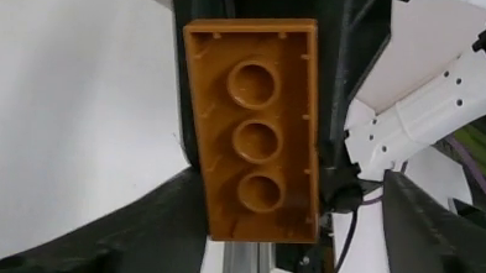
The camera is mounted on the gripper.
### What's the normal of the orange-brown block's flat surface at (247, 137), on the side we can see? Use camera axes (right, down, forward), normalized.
(-0.21, 0.39, -0.90)

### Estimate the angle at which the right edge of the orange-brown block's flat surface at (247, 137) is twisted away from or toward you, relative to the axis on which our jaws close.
4° toward me

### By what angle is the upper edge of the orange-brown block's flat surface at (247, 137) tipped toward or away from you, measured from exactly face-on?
24° toward me

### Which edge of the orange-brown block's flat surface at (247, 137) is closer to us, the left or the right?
the right edge

